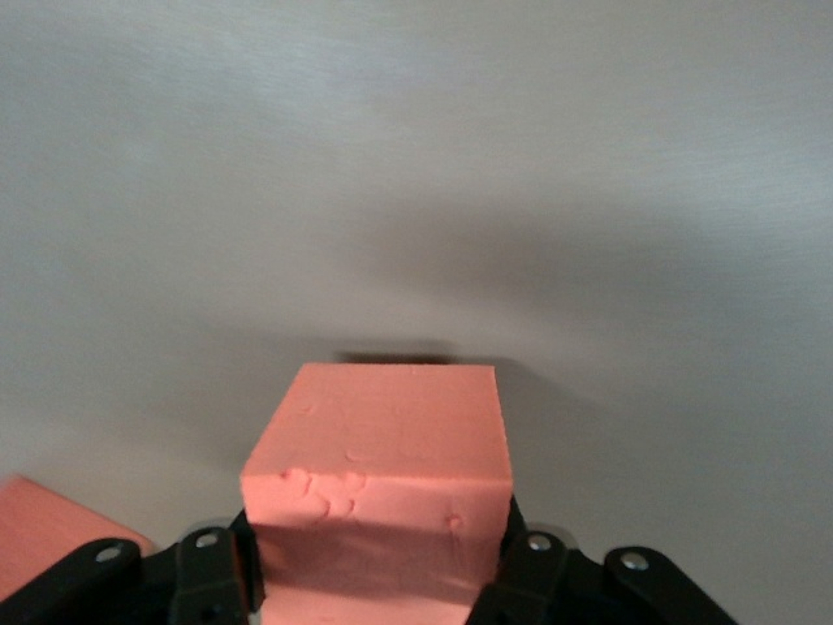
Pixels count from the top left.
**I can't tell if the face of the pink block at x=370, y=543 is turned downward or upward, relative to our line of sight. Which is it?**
downward

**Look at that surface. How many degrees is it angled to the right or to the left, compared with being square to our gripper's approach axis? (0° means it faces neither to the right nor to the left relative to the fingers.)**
3 degrees to the left

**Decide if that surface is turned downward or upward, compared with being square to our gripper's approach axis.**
downward

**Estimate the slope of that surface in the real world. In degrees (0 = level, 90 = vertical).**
2 degrees

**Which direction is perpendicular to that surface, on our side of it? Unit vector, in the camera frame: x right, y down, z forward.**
[-0.05, 0.33, -0.94]

